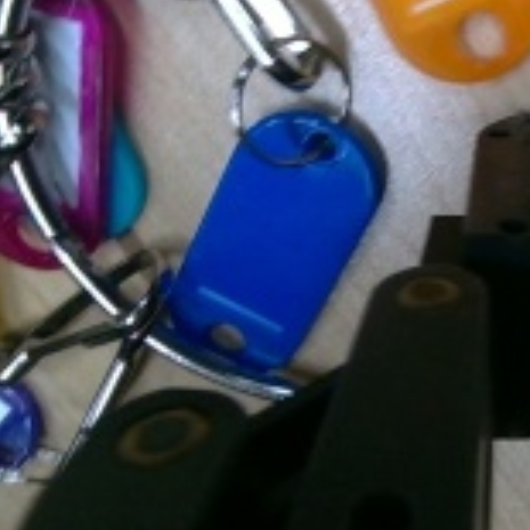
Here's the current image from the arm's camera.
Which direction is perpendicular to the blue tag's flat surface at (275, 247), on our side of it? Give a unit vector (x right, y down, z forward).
[-0.37, 0.45, -0.82]
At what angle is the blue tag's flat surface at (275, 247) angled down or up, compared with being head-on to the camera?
27 degrees down.
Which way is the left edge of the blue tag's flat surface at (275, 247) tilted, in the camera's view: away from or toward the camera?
Away from the camera.
